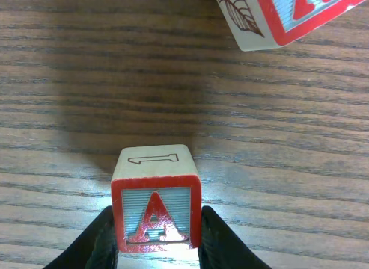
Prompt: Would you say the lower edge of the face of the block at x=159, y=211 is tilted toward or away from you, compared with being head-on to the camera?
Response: Away from me.

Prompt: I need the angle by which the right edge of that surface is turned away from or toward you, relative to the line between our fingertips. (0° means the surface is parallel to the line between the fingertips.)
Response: Away from me by 1°.

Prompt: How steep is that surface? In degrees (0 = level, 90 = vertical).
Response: 4°.

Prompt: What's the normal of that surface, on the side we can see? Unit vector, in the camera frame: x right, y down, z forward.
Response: x=0.14, y=0.21, z=-0.97

